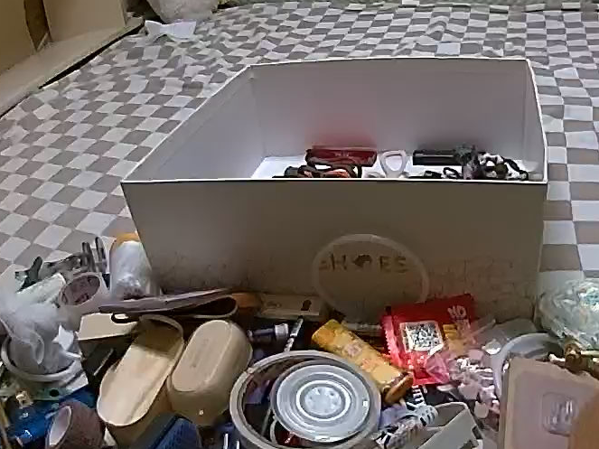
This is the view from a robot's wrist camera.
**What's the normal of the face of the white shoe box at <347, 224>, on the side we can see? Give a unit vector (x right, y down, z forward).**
x=-0.30, y=0.53, z=-0.79

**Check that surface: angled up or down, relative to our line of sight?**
down

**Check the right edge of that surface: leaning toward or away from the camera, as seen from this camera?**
toward

